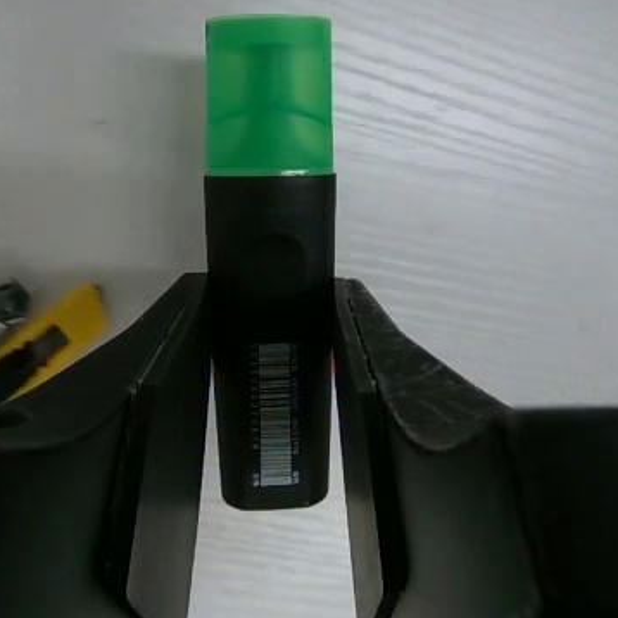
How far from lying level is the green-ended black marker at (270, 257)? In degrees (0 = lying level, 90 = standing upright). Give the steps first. Ends: upper (267, 16); lower (274, 507)
Axis, lower to upper (right, down, forward): (-0.01, -0.96, -0.27)
Up: (0.20, 0.22, -0.96)
Result: 3 degrees
